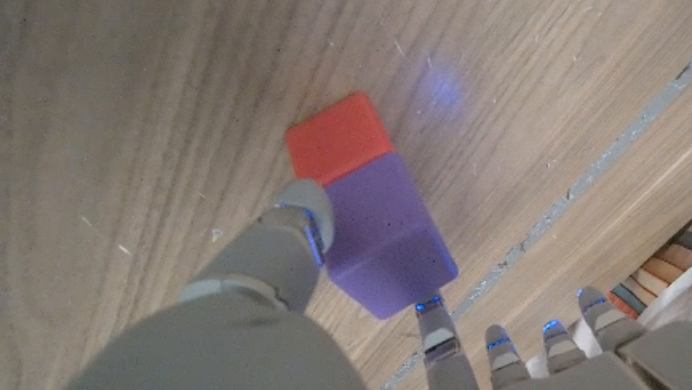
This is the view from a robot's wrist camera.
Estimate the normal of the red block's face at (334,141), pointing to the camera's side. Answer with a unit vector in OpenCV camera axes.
[-0.46, -0.63, -0.62]
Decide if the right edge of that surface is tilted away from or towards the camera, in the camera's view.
Towards.
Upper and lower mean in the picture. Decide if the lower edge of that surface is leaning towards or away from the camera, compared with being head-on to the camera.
Towards.
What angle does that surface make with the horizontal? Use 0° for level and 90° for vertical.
88 deg.
